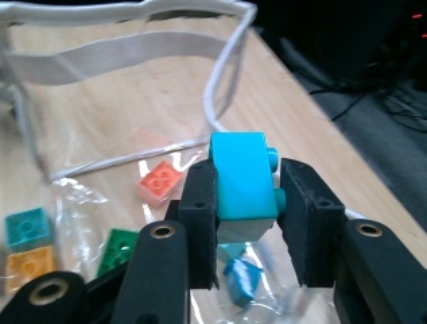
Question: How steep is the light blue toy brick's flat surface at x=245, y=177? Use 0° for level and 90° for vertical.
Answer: 10 degrees

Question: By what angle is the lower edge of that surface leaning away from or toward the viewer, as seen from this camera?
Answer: 28 degrees toward the viewer

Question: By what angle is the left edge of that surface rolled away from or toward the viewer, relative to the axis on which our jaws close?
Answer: 3 degrees toward the viewer

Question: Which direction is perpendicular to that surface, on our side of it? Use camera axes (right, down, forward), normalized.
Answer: [0.03, -0.52, -0.86]

